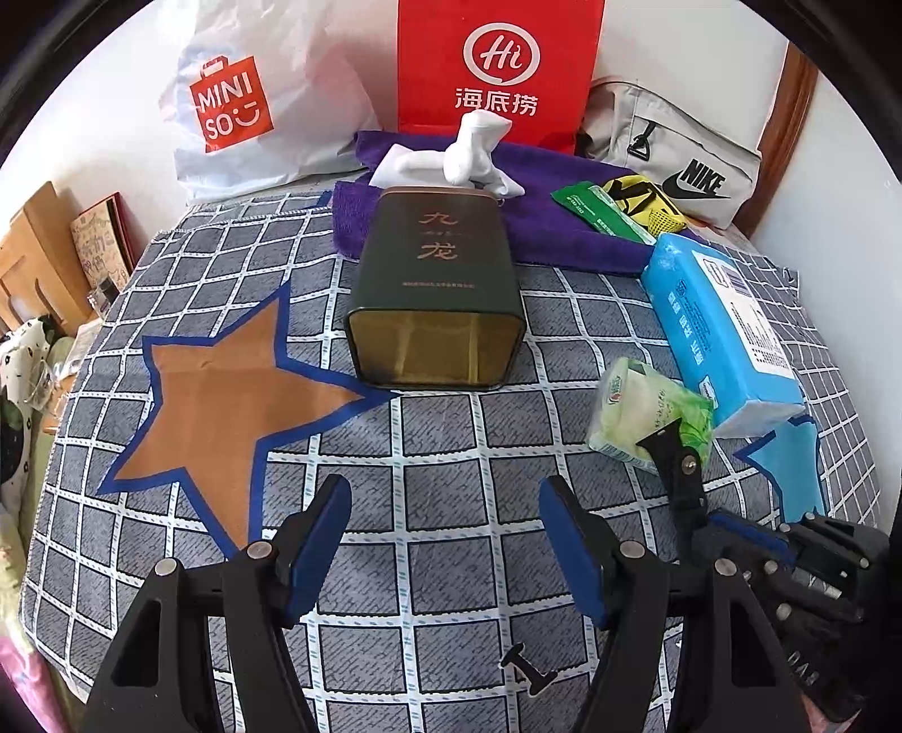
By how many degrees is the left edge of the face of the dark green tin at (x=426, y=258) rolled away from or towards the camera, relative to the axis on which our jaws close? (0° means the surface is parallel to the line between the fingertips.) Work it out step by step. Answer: Normal (right, down, forward): (0.07, -0.57, -0.82)
Line between the fingertips: (1.00, 0.01, 0.03)
Result: Towards the camera by 2°
